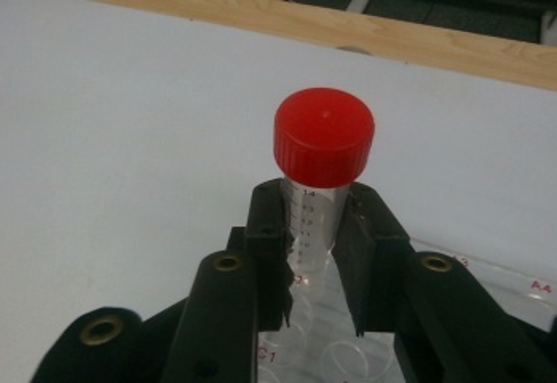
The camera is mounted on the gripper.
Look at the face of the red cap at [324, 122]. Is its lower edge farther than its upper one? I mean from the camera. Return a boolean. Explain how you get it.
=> Normal (right, down, forward): [0.02, -0.52, -0.86]
Result: False
